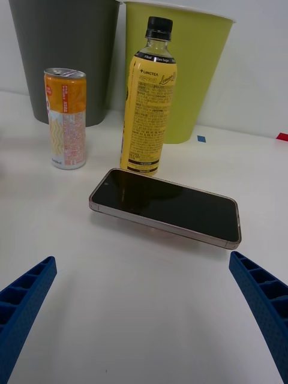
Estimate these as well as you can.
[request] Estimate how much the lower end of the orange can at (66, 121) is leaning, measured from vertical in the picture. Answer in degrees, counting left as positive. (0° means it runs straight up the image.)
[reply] -2
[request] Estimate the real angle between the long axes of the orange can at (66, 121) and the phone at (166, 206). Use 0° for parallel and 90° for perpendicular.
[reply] 89°
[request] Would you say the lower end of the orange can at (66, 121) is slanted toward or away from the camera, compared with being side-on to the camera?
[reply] away
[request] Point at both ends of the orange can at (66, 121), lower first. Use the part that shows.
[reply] (69, 168) and (64, 68)
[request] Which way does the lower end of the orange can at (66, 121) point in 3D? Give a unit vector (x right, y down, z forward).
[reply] (-0.14, 0.82, 0.56)
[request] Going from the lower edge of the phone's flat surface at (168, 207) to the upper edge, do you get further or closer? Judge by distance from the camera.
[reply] further
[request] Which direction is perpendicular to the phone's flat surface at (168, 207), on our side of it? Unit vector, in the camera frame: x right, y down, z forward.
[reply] (0.15, -0.80, -0.58)
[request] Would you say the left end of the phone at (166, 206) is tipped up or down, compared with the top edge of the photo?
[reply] up
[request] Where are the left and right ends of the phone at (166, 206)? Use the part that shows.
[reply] (93, 184) and (243, 230)
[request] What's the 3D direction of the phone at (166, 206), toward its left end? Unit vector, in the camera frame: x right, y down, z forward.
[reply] (-0.95, -0.28, 0.15)
